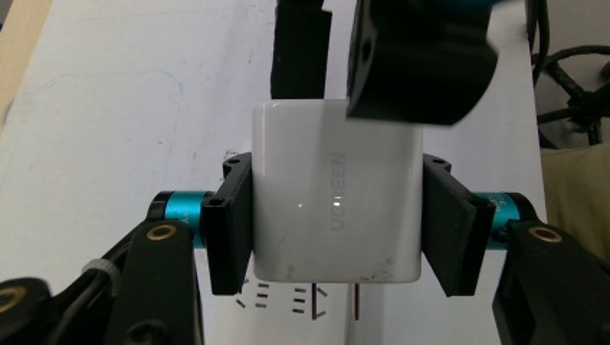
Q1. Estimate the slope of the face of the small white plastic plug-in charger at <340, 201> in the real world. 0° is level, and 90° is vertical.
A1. 22°.

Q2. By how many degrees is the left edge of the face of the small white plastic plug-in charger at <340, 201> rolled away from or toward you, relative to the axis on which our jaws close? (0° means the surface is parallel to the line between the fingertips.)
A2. Away by 4°.

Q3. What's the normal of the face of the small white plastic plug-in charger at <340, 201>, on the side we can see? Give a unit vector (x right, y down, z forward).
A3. x=-0.07, y=0.03, z=-1.00

